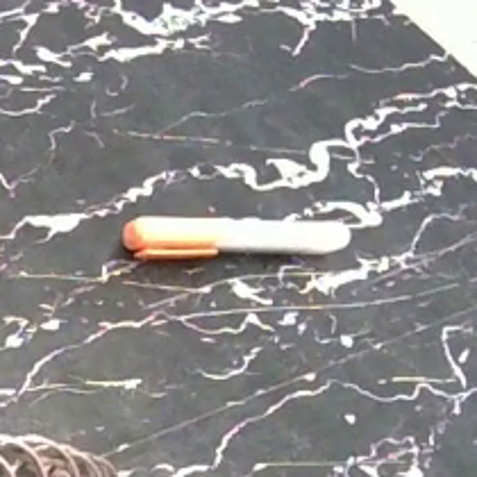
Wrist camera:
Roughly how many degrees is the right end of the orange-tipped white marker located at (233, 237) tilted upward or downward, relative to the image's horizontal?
0°
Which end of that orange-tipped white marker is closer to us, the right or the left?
The left end
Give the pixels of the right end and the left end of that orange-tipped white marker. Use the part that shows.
(350, 237) and (123, 237)
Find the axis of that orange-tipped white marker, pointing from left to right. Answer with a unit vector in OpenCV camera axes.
[0.83, 0.02, 0.56]
